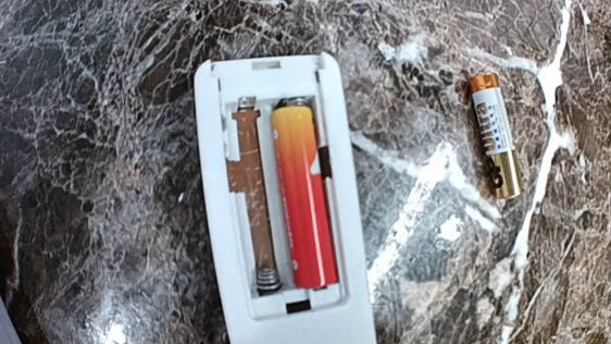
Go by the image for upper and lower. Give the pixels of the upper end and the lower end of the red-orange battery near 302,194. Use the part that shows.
287,99 and 319,288
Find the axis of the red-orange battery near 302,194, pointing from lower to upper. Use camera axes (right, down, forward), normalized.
(-0.16, -0.98, 0.08)
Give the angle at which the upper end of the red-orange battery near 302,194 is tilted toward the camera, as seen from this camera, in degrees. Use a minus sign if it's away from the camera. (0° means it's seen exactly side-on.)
-1
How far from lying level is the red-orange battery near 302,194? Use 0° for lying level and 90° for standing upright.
1 degree
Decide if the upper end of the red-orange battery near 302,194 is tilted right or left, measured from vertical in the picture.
left
